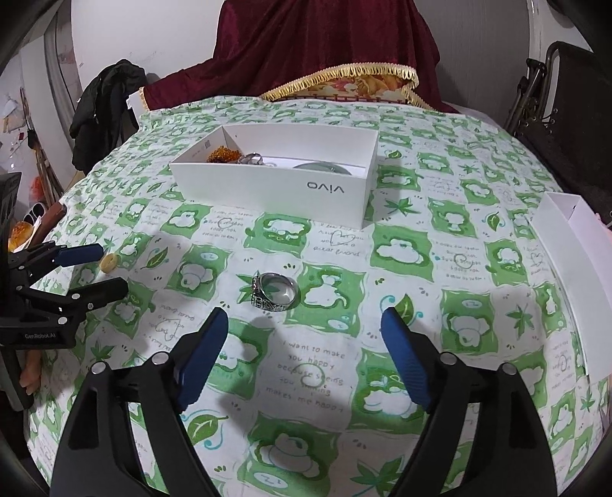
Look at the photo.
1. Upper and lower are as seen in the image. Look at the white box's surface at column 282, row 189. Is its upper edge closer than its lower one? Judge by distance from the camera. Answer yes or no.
Yes
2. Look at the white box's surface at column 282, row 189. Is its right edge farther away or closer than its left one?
Closer
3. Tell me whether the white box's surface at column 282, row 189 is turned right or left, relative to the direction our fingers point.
Left
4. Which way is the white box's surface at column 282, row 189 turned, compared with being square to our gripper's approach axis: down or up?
Down
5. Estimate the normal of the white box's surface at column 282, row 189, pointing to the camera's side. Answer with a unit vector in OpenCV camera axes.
[-0.33, 0.72, -0.61]
